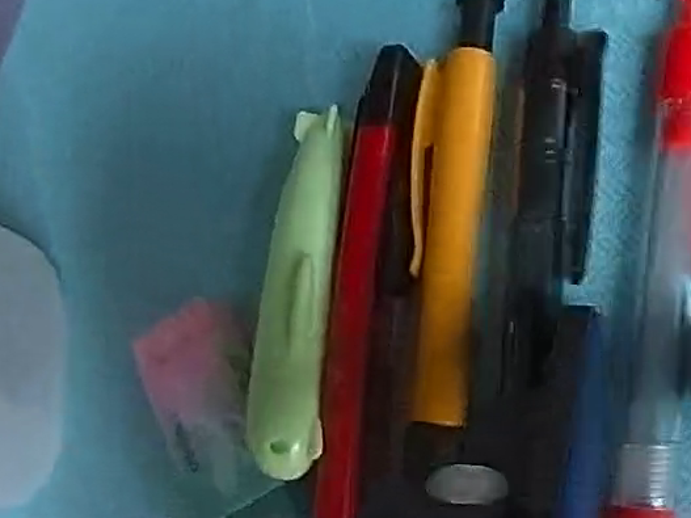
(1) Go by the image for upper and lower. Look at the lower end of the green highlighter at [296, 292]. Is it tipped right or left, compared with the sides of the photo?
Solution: Left
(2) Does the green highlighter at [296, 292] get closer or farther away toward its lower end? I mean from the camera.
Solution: Closer
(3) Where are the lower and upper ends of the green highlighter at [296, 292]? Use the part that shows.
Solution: [274, 478] and [331, 107]
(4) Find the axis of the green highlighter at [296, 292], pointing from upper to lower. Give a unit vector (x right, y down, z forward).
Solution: [-0.16, 0.94, -0.30]
